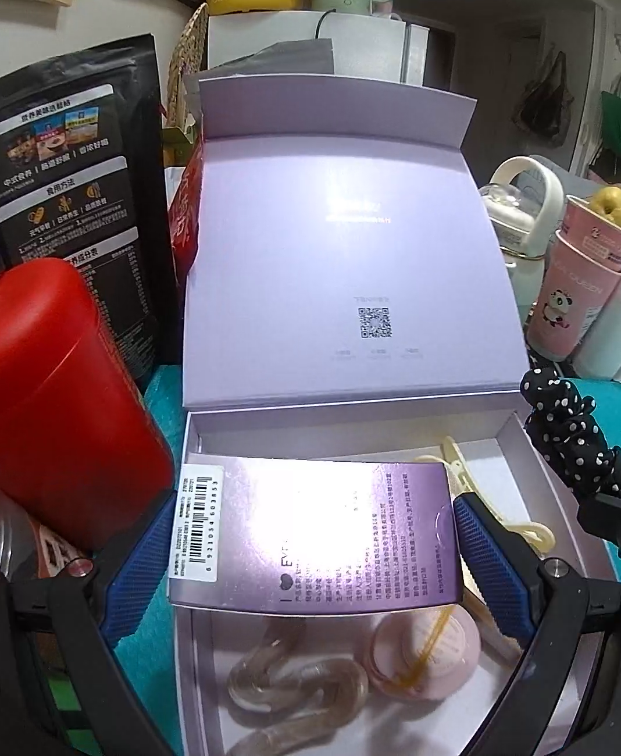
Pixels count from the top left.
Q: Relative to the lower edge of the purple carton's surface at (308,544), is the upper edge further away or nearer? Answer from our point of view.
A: Further away.
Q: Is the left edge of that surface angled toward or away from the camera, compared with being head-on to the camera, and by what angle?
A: 5° toward the camera.
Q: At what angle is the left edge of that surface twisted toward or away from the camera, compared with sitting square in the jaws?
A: 5° toward the camera.
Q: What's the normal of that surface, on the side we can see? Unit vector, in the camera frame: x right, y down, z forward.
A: [0.09, -0.59, -0.80]
